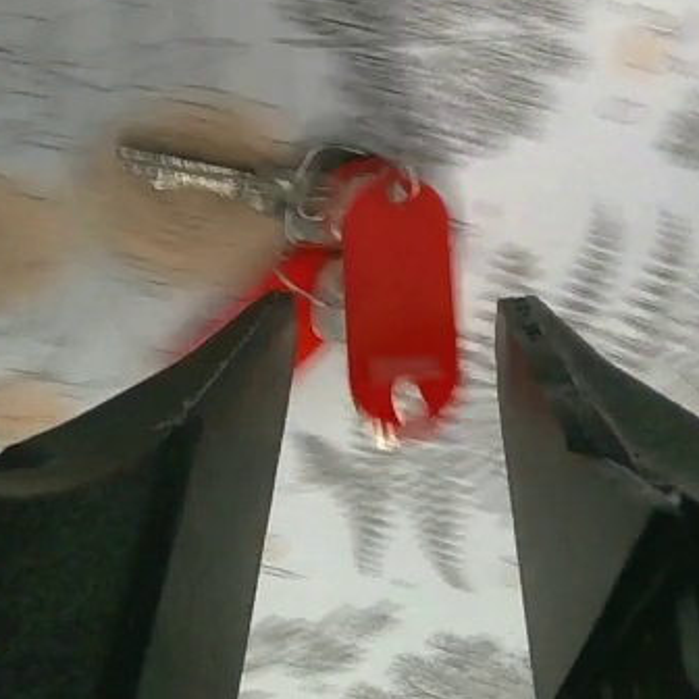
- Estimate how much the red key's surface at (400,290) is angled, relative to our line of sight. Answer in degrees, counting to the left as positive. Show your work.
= Normal (right, down, forward): (0.16, 0.06, -0.99)
Result: -13
